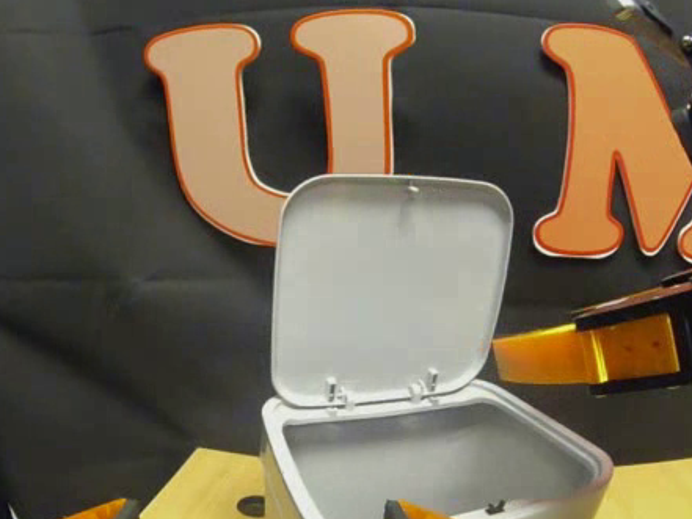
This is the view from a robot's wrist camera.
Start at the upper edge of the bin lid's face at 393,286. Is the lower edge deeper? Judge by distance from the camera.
Yes.

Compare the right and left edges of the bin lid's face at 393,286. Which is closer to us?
Left.

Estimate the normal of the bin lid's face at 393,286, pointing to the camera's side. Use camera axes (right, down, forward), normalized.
x=0.32, y=0.27, z=-0.91

